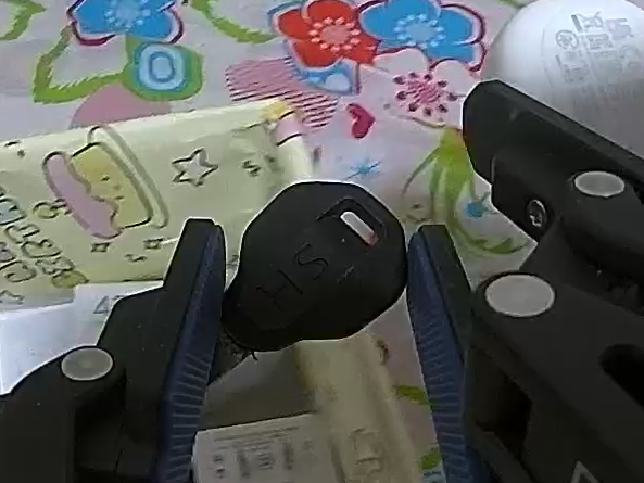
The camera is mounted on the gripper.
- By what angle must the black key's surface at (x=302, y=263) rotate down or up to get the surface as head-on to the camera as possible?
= turn it down by 24°
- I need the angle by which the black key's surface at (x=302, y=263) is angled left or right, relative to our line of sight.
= left by 15°
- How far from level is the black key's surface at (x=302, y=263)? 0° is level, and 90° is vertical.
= 15°
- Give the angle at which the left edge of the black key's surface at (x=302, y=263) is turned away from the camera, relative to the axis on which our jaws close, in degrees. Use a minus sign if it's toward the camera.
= 15
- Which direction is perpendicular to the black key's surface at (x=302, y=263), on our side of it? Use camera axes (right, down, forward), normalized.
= x=-0.22, y=-0.42, z=-0.88
